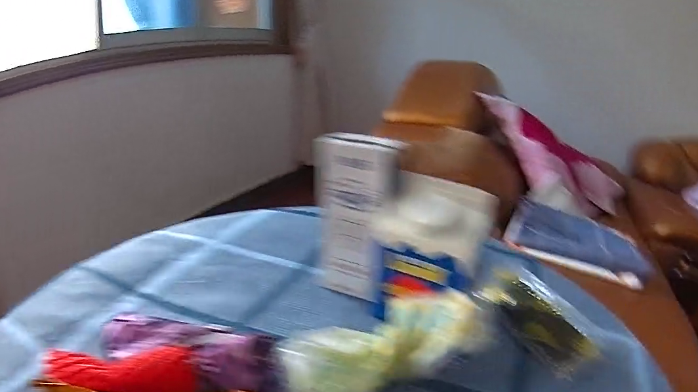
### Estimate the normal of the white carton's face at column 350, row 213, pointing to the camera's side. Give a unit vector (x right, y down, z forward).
x=-0.48, y=0.25, z=-0.84

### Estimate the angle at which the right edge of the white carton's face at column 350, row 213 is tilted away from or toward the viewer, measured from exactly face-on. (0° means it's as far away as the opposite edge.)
30° toward the viewer.

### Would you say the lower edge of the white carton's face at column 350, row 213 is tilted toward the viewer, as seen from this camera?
Nope.

